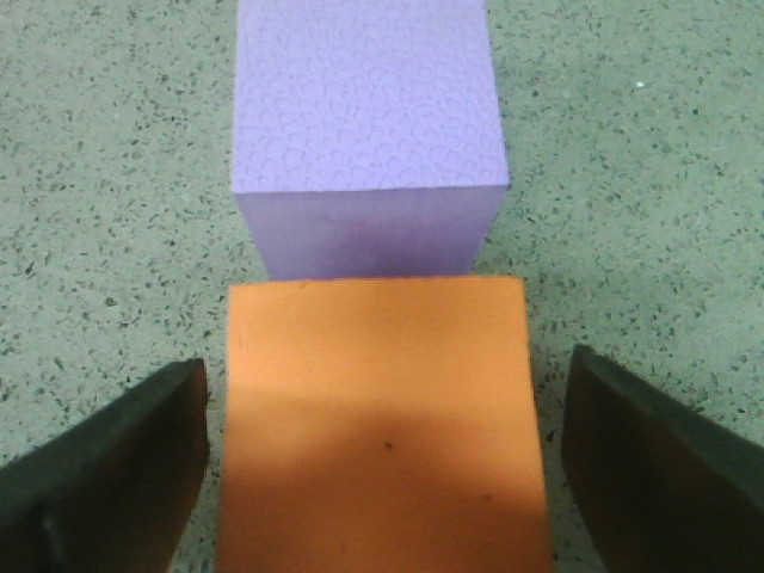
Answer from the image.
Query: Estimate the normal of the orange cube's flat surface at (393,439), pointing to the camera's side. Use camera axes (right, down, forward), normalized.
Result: x=-0.02, y=-0.38, z=-0.92
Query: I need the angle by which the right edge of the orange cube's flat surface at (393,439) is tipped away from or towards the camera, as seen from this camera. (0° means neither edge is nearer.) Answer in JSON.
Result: {"direction": "none", "degrees": 0}
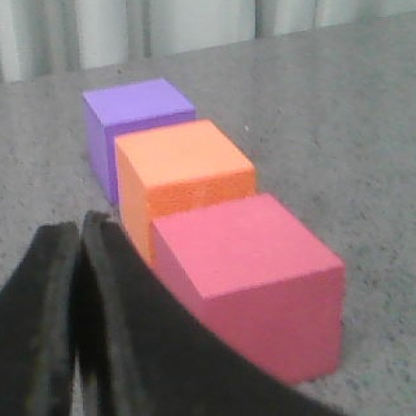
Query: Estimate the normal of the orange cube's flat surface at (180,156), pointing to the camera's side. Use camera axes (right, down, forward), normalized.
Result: x=-0.02, y=-0.84, z=-0.54
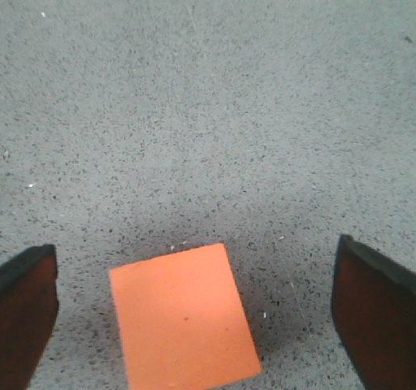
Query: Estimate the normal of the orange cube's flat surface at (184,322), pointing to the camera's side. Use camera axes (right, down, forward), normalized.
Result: x=0.14, y=-0.46, z=-0.88
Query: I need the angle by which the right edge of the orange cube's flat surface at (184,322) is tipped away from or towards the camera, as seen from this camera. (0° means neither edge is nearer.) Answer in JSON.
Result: {"direction": "away", "degrees": 5}
